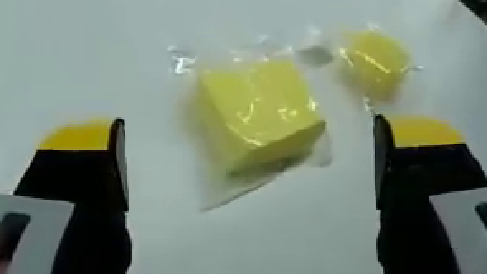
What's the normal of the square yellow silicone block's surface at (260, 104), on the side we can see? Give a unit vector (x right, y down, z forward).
[0.36, -0.49, -0.79]
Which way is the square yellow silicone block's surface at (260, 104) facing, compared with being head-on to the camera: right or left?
Right
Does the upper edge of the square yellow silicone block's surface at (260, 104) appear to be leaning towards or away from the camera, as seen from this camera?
Away
